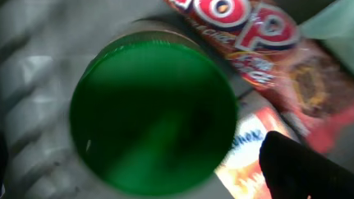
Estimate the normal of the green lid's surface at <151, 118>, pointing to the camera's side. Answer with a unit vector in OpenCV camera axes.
(0.12, 0.36, -0.93)
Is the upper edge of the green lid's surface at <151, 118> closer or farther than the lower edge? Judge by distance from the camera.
Closer
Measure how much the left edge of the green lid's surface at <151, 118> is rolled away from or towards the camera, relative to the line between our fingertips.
Away by 2°
